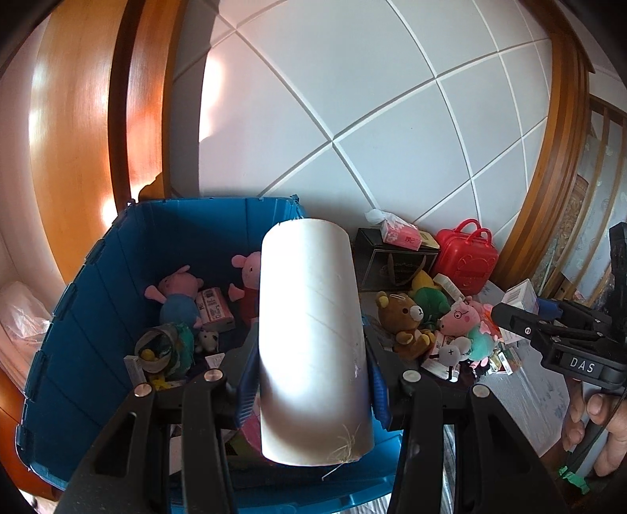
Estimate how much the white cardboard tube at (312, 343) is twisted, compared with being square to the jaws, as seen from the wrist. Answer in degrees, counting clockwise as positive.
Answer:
-4
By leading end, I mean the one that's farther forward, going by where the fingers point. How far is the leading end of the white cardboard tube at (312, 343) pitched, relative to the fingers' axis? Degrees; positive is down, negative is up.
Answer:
-48
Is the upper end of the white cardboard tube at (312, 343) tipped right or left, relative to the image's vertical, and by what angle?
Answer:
Left by 3°
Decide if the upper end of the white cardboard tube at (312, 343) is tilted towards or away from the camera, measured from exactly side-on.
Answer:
Away
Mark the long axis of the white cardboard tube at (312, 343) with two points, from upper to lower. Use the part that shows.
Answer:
(305, 218) and (319, 465)
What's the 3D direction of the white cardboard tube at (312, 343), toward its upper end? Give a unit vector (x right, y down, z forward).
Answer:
(-0.06, -0.87, 0.48)
